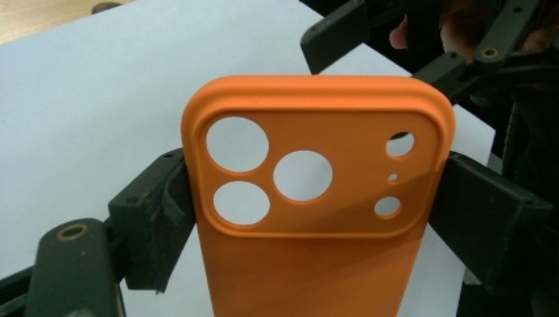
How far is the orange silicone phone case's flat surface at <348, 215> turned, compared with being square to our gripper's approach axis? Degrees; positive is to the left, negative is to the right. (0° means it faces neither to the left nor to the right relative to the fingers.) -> 2
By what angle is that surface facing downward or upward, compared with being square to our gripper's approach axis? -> 8° downward
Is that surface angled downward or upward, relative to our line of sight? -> downward
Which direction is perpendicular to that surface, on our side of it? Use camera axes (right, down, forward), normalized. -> x=-0.03, y=0.43, z=-0.90
